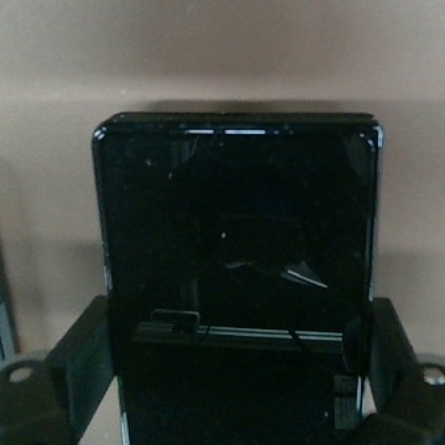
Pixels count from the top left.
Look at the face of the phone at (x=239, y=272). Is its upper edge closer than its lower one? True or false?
true
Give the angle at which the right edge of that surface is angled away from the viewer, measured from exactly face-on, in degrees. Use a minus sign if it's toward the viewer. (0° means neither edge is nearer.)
-7
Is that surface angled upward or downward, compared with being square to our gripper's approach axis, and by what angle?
down by 7°
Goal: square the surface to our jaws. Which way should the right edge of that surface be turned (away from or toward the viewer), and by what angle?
turn it away from the viewer by 3°
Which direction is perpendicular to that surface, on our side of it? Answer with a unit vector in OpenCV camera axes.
x=-0.14, y=0.40, z=-0.90
